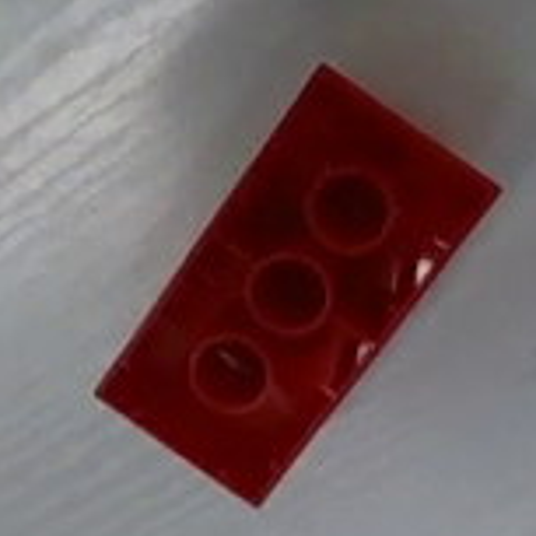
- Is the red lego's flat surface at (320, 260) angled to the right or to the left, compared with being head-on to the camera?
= to the left
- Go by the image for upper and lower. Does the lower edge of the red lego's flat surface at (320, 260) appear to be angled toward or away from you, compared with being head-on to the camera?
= away from me
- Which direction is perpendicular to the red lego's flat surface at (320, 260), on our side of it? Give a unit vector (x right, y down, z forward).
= x=-0.20, y=0.29, z=-0.93
